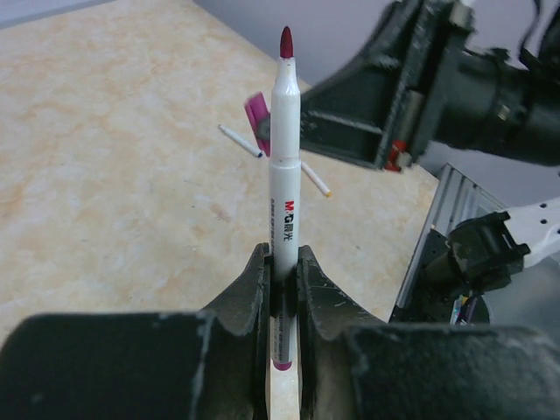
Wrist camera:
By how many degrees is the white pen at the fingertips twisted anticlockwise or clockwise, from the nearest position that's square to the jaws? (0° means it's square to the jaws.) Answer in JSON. {"direction": "clockwise", "degrees": 1}
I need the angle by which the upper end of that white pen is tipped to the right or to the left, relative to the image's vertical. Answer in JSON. {"direction": "right", "degrees": 1}
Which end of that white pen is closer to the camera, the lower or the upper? the upper end
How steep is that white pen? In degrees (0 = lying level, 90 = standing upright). 57 degrees
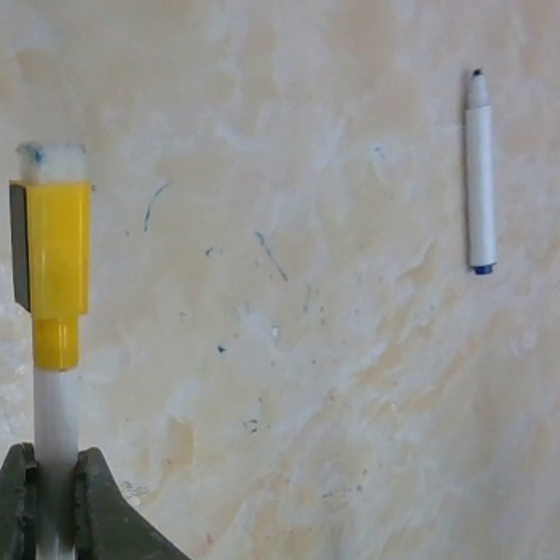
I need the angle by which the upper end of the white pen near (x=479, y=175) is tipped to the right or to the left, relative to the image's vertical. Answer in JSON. {"direction": "left", "degrees": 2}
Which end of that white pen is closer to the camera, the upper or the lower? the upper end
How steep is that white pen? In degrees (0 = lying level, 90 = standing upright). 1 degree
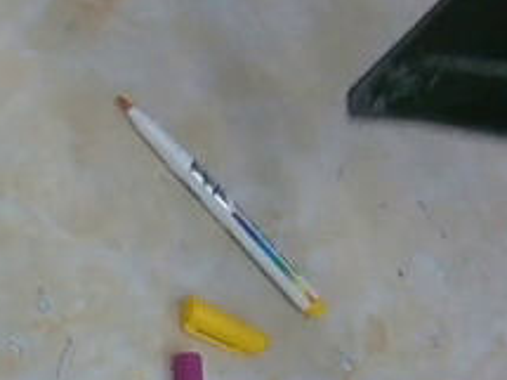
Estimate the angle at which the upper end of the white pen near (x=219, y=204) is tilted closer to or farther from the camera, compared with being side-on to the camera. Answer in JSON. {"direction": "closer", "degrees": 9}
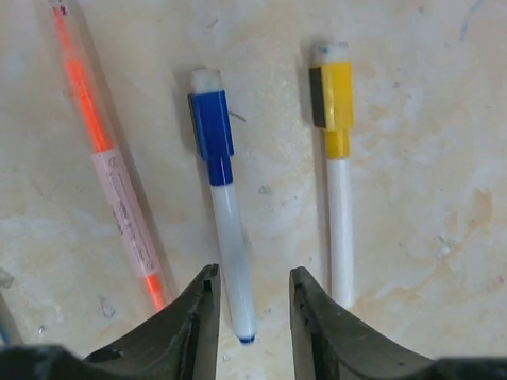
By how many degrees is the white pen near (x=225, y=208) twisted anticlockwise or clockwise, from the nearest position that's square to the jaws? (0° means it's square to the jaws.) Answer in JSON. {"direction": "anticlockwise", "degrees": 6}
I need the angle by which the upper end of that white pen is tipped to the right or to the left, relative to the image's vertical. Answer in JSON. {"direction": "left", "degrees": 9}
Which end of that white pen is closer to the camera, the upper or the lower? the upper end
